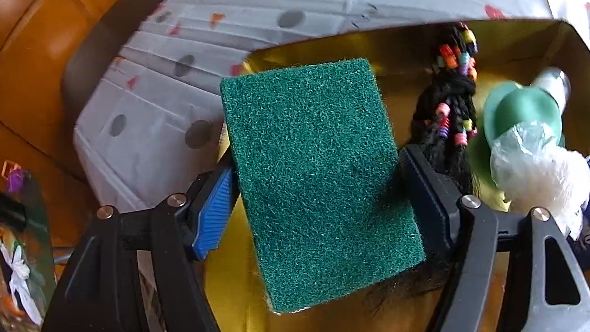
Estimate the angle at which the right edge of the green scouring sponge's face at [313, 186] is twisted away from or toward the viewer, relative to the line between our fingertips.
Away by 6 degrees.
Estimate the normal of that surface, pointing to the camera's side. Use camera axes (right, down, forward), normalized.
x=0.02, y=-0.06, z=-1.00
